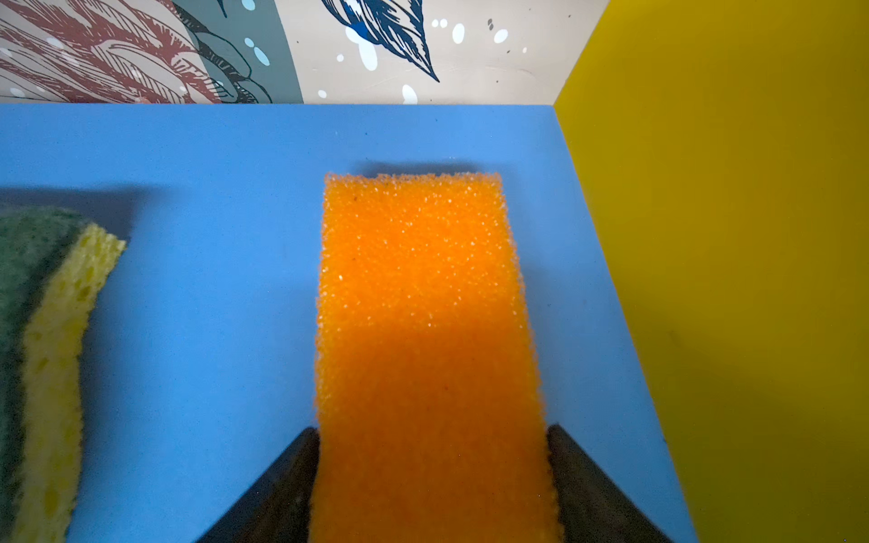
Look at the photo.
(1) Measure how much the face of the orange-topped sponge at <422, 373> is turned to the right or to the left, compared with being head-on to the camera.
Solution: to the right by 3°
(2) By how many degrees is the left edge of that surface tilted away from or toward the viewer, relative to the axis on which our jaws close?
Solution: toward the viewer by 4°
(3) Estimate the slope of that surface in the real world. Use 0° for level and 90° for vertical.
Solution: 4°
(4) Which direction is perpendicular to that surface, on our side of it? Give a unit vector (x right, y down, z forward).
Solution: (0.08, -0.42, -0.91)
